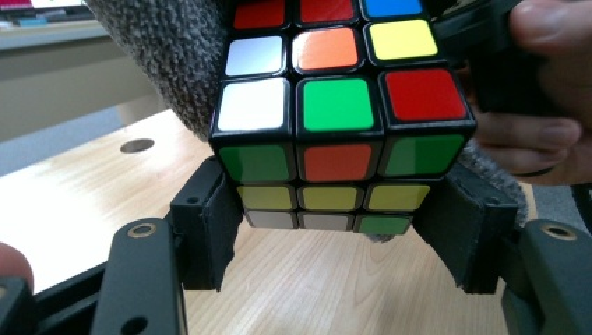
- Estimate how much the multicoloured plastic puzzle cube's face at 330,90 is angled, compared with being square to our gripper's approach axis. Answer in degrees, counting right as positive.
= -10
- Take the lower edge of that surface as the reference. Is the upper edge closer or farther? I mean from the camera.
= farther
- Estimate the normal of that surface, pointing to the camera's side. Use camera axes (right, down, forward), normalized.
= x=-0.13, y=-0.42, z=-0.90
